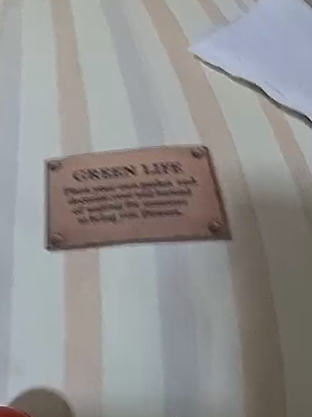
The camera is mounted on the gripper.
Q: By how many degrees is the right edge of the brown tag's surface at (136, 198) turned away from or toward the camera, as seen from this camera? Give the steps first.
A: Normal (right, down, forward): [0.00, -0.56, -0.83]
Result: 4° toward the camera
